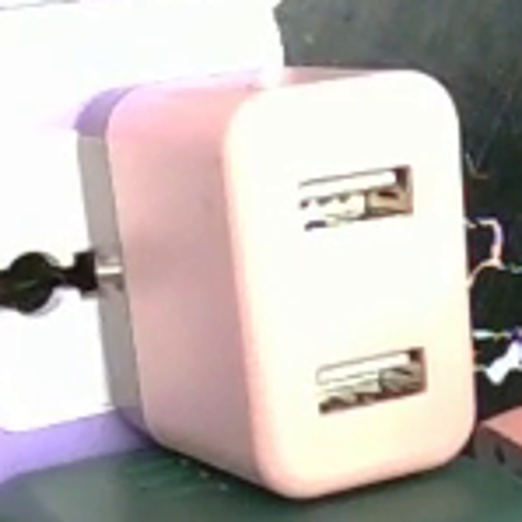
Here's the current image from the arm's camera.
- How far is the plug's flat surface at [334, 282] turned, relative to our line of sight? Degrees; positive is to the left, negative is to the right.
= -28
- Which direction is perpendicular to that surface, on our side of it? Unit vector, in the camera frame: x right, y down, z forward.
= x=0.43, y=0.06, z=-0.90
